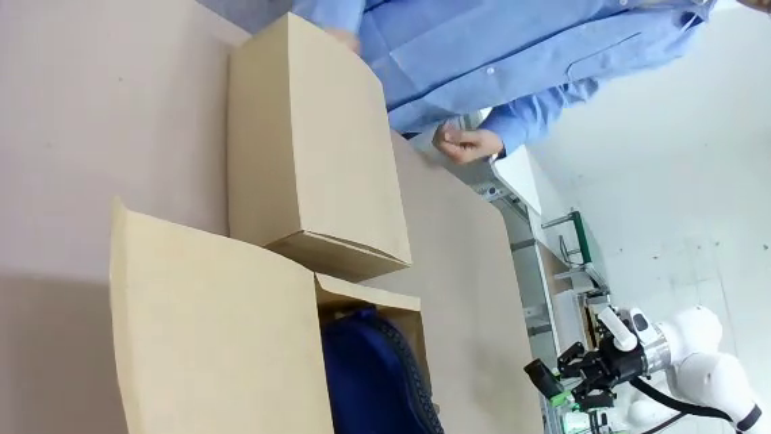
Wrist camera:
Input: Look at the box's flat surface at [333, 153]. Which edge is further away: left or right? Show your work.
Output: Normal (right, down, forward): x=0.83, y=-0.30, z=-0.47
Result: right
